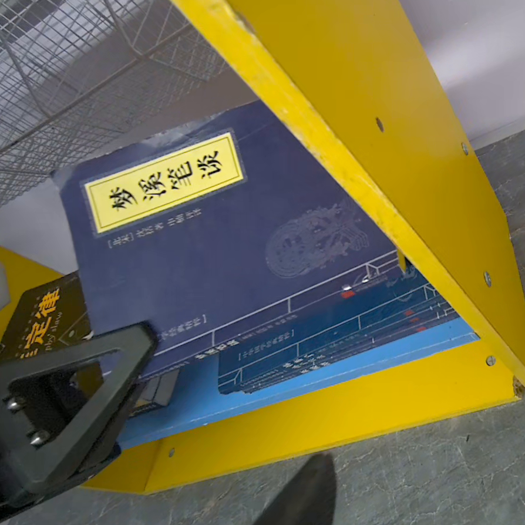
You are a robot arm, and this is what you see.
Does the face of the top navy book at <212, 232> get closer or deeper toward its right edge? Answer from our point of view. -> closer
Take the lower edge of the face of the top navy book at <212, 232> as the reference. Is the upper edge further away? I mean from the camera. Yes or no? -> yes
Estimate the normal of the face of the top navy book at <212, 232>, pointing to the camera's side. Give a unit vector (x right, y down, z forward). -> (-0.50, -0.10, -0.86)
